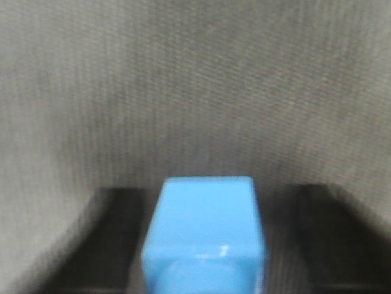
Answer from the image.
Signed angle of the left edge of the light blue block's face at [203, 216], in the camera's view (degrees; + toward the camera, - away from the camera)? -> -5
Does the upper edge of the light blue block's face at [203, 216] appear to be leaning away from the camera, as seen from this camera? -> yes
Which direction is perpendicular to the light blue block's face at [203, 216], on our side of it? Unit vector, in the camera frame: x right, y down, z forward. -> x=-0.05, y=-0.92, z=-0.38
